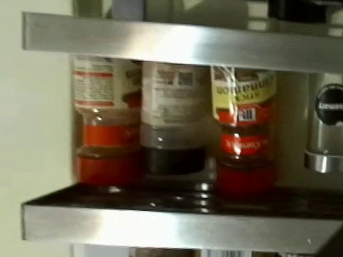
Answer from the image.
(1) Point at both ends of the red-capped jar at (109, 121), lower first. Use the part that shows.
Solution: (114, 186) and (104, 55)
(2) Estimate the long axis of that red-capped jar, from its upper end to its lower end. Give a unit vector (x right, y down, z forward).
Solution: (0.05, 0.98, 0.20)
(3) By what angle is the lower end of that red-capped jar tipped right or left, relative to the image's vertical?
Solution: Right by 4°.
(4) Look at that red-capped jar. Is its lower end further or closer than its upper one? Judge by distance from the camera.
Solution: Further.
